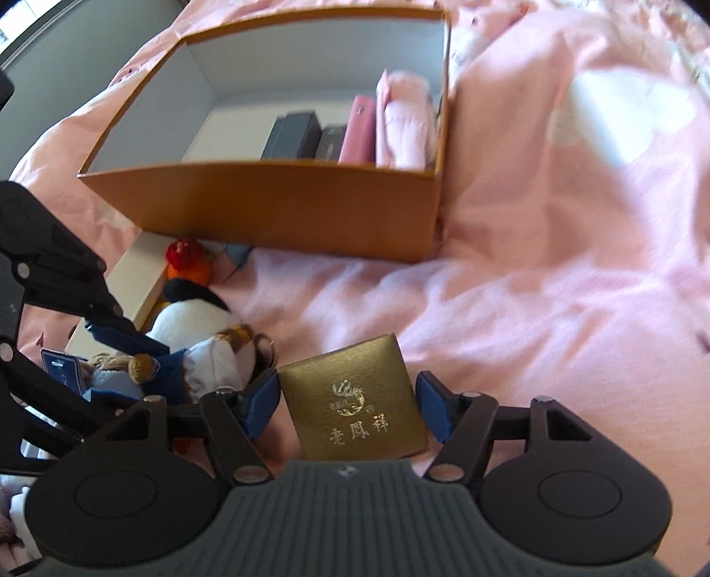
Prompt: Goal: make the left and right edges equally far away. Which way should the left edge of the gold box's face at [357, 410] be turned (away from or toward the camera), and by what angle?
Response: Turn it toward the camera by 5 degrees

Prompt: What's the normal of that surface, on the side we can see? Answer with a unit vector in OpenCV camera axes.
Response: [-0.09, -0.26, -0.96]

